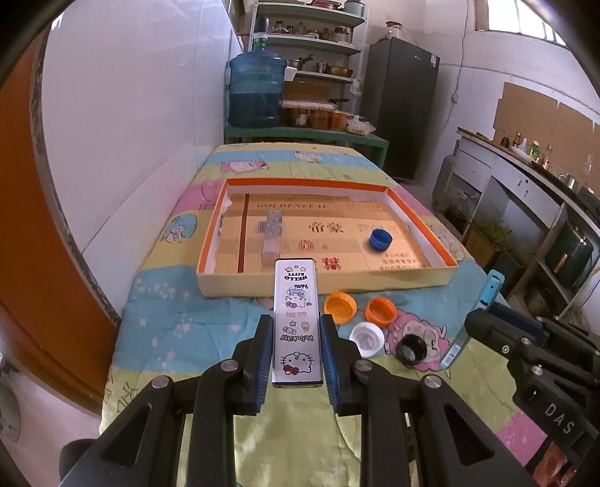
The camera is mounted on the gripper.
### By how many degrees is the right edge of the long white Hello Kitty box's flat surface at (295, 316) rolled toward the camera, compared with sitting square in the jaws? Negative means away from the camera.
-2

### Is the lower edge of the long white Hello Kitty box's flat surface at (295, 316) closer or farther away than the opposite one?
closer

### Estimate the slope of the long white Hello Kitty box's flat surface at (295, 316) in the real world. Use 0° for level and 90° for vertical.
11 degrees

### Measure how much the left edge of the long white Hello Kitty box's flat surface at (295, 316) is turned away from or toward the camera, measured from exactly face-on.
toward by 2 degrees

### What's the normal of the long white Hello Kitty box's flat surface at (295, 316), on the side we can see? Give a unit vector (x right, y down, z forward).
(0.05, -0.67, -0.74)

